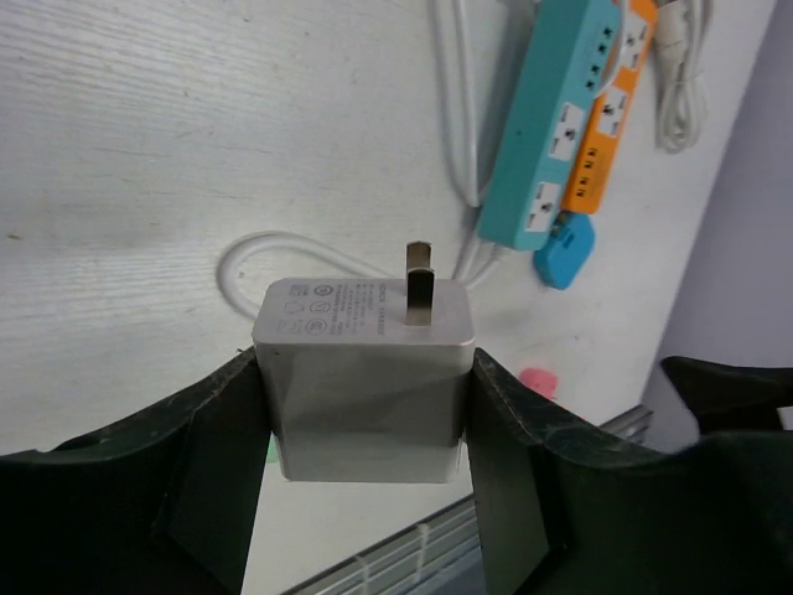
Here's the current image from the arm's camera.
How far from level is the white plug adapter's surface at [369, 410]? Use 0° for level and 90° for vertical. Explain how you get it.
Normal (right, down, forward): [0.00, 0.56, -0.83]
Up: [0.65, 0.32, -0.69]
Result: 41°.
